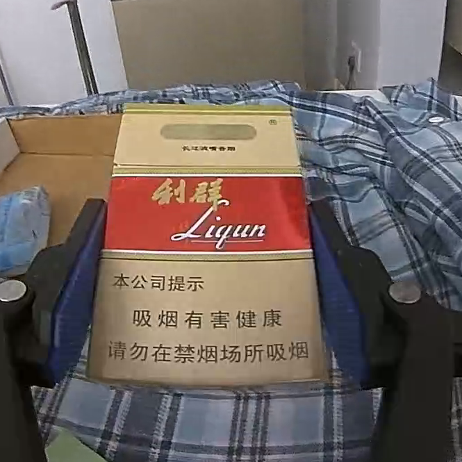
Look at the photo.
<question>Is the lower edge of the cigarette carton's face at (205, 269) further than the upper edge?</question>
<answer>no</answer>
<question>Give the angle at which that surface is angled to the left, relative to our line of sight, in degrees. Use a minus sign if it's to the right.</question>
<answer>0</answer>
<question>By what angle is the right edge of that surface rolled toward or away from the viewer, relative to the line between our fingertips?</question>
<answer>0°</answer>
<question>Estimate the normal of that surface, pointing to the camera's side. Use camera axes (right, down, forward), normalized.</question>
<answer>(0.05, -0.43, -0.90)</answer>
